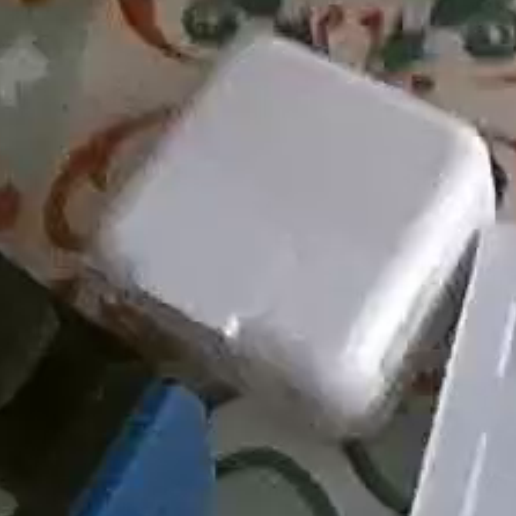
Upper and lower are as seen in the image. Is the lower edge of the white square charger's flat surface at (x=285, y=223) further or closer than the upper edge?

closer

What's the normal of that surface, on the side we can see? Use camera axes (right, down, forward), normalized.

[-0.14, -0.40, -0.91]

